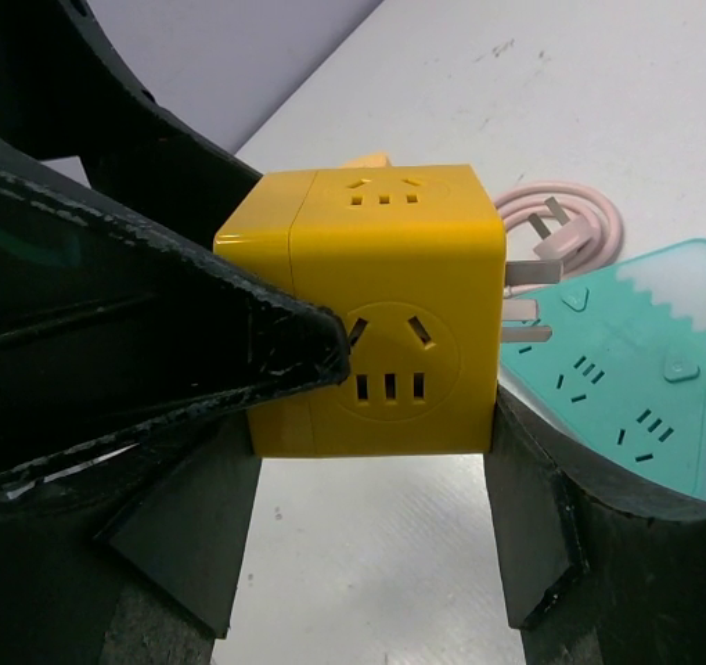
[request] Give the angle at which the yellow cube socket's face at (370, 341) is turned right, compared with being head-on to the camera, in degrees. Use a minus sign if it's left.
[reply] 0
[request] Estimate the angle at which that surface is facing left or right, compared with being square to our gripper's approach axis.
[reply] Right by 3°.
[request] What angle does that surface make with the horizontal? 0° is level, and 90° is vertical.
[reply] 67°.
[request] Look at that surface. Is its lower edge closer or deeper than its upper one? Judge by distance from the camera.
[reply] Deeper.
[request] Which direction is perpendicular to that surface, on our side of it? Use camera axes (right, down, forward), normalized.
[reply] [-0.03, 0.47, -0.88]
